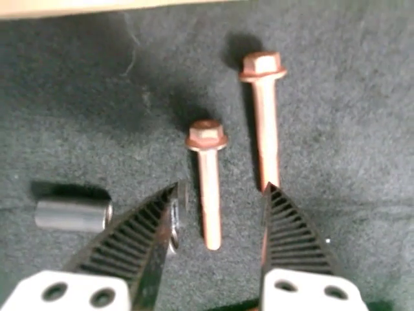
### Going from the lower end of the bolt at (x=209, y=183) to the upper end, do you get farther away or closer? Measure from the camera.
Closer

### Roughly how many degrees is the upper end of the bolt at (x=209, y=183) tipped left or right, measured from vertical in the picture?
Left by 4 deg

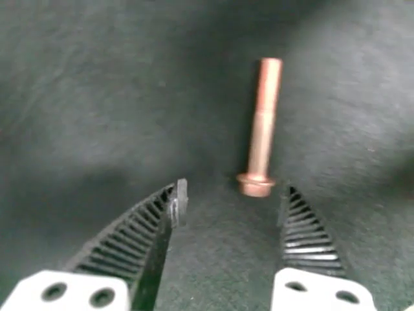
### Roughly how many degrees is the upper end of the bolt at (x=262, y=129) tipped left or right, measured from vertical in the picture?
Right by 8 deg

